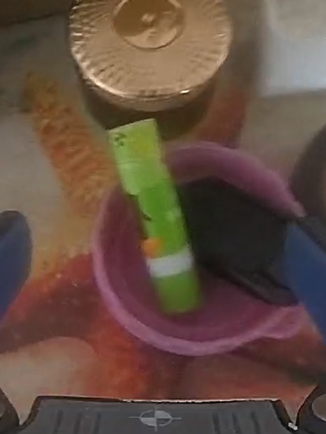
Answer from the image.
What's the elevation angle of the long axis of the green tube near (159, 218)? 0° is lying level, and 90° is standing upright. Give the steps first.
Ends: lower (186, 313); upper (132, 122)
Axis, upper to lower (right, down, forward): [0.26, 0.91, 0.32]
Up: [0.03, -0.25, -0.97]
Result: 32°
